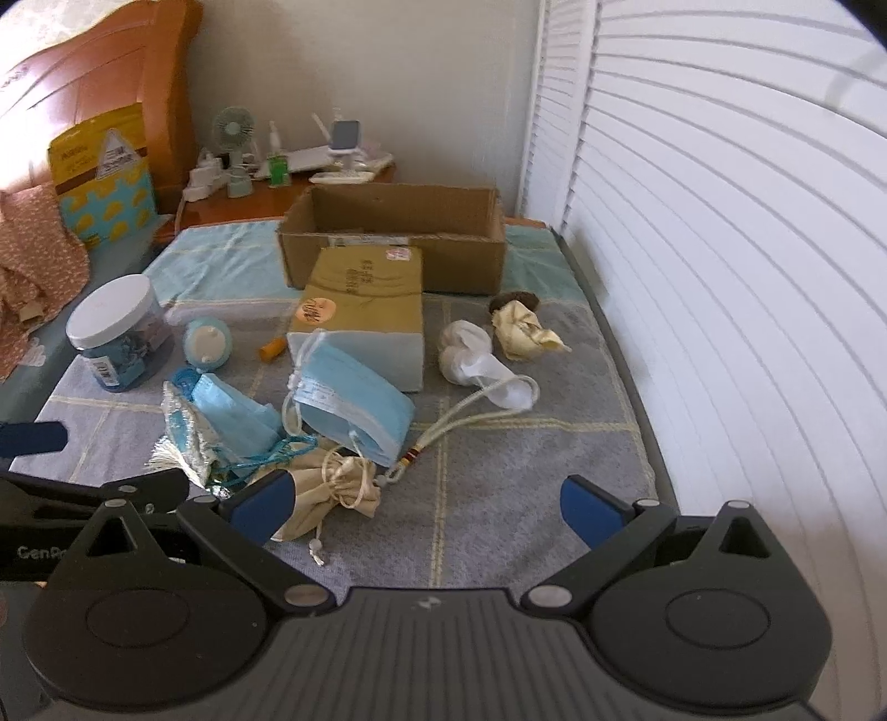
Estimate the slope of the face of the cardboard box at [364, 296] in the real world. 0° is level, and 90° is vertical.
2 degrees
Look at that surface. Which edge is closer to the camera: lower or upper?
The lower edge
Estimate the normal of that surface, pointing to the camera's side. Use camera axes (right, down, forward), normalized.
(0.06, -0.73, -0.68)
